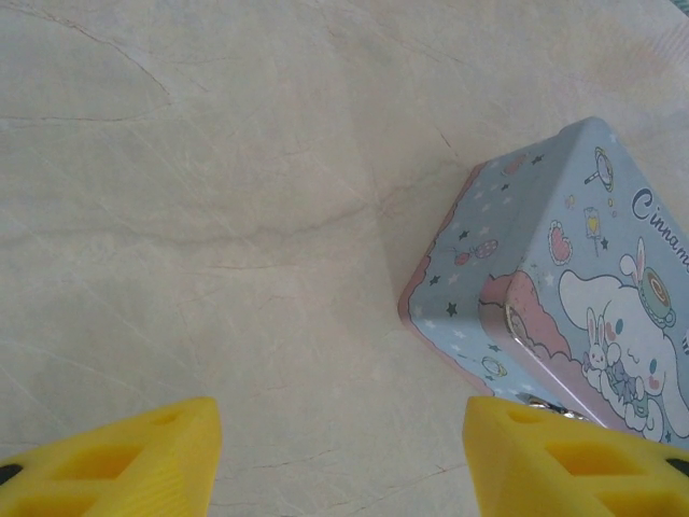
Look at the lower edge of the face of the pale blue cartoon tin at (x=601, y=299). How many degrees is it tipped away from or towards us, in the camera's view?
3° towards

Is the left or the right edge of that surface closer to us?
left

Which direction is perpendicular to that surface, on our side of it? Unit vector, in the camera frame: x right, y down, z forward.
x=0.48, y=-0.09, z=-0.87

